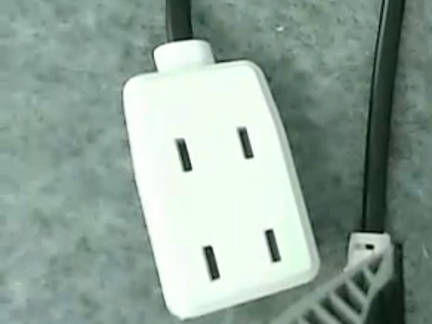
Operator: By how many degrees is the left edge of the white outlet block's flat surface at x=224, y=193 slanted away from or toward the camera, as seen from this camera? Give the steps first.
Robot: Normal (right, down, forward): (-0.09, -0.15, -0.98)
Result: 5 deg away from the camera
